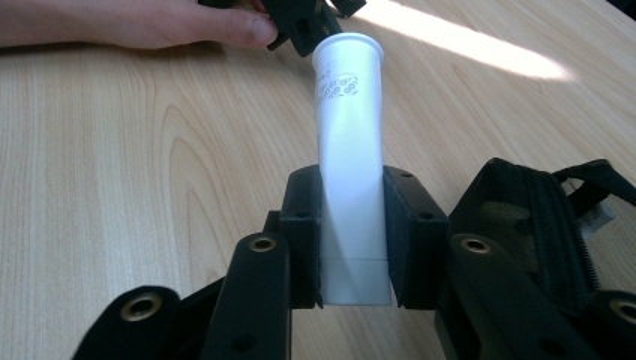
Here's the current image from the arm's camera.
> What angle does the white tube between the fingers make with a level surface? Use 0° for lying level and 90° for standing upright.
13°
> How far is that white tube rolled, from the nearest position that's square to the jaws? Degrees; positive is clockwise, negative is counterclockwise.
0
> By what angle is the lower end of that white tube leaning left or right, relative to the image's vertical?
right by 2°
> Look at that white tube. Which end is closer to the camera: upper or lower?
lower
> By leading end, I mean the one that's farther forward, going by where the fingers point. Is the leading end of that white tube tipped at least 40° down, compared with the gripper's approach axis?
no
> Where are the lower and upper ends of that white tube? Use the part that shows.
(355, 304) and (346, 33)
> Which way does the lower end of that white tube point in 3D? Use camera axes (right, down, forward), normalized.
(0.00, 0.95, -0.32)
